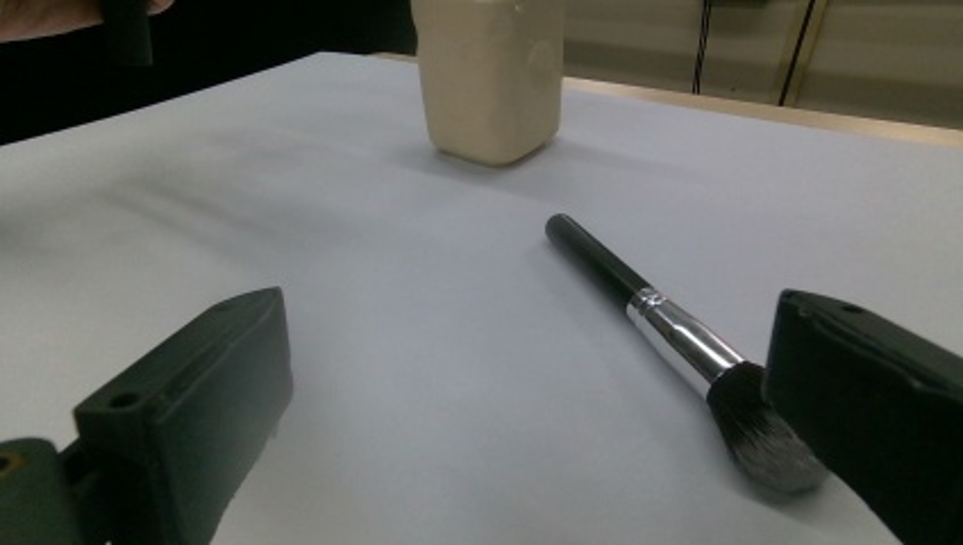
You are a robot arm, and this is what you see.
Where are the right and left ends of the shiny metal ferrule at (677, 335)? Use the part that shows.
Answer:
(724, 378) and (634, 296)
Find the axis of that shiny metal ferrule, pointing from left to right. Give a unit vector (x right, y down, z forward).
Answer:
[0.35, 0.51, -0.79]
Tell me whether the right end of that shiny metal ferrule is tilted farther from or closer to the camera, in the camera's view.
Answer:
closer
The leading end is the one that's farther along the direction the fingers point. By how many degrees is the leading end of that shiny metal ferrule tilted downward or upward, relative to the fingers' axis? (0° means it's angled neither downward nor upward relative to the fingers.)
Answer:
up by 15 degrees
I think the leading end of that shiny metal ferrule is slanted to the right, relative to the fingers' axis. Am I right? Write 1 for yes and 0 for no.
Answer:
0
